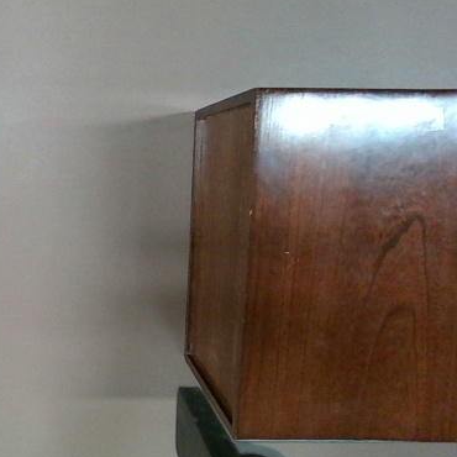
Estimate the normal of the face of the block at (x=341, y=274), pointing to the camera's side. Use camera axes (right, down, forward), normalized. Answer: x=0.31, y=0.13, z=-0.94
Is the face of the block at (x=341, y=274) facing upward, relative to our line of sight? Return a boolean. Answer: false
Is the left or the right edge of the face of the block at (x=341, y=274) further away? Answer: the right edge
